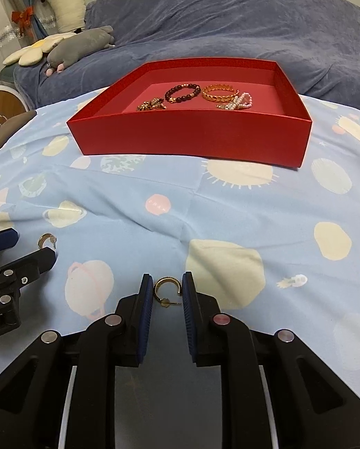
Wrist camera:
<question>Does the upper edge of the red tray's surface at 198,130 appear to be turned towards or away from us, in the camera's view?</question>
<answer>Towards</answer>
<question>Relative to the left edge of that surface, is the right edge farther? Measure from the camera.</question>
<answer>No</answer>
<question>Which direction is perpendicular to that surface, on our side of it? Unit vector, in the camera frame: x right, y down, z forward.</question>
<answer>x=-0.26, y=0.82, z=-0.51</answer>
